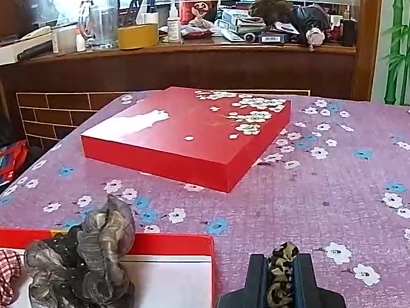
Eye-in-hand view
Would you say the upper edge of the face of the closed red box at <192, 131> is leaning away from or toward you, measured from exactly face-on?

Away from me.

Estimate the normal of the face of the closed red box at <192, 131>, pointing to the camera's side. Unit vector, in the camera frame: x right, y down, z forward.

x=-0.06, y=-0.88, z=-0.47

